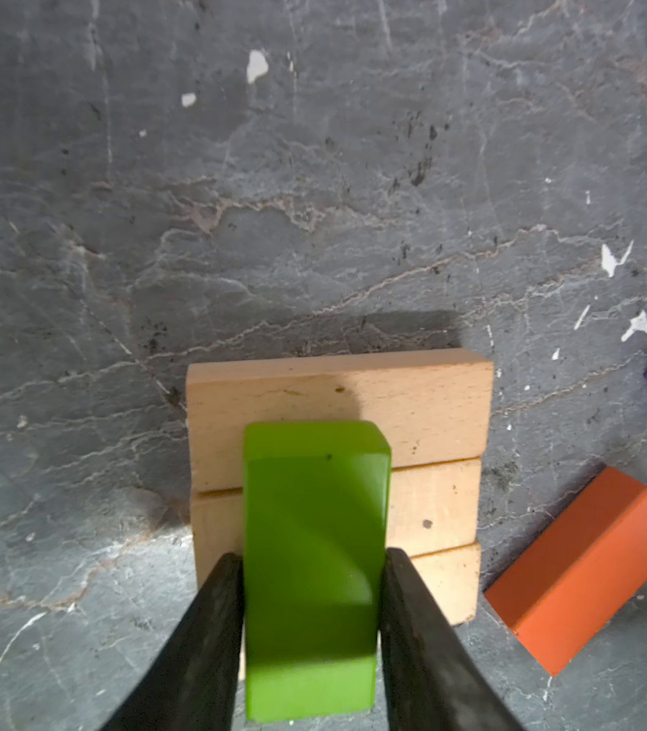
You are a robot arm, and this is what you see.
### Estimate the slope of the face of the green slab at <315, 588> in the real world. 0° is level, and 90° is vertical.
8°

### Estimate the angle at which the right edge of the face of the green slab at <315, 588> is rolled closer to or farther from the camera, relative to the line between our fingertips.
Farther from the camera by 5°

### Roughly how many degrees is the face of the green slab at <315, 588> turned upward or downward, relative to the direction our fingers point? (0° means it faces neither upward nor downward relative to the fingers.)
Upward by 13°

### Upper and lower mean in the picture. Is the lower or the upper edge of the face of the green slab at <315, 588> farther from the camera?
The lower edge

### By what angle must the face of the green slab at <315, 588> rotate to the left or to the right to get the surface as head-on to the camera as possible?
Turn it to the left by 8°

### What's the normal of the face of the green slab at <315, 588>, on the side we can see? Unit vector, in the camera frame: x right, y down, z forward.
x=0.12, y=0.28, z=-0.95

